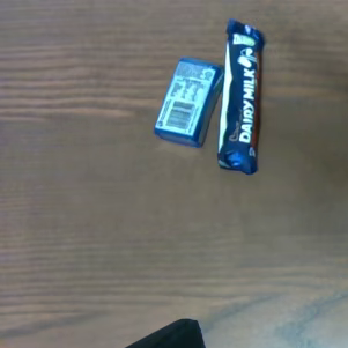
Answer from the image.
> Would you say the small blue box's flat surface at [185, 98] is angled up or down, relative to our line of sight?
Up
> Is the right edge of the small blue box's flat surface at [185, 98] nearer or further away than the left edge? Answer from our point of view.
Nearer
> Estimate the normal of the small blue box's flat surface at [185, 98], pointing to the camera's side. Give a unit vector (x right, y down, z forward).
x=-0.40, y=-0.28, z=-0.87
